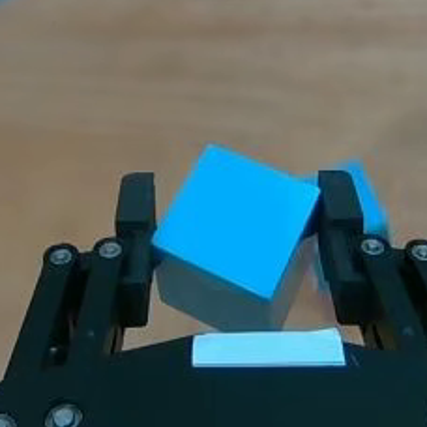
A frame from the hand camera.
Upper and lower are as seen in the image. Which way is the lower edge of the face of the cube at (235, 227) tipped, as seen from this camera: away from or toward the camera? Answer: toward the camera
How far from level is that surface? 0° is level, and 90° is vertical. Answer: 13°
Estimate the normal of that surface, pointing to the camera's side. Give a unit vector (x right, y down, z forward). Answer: [-0.04, -0.49, -0.87]
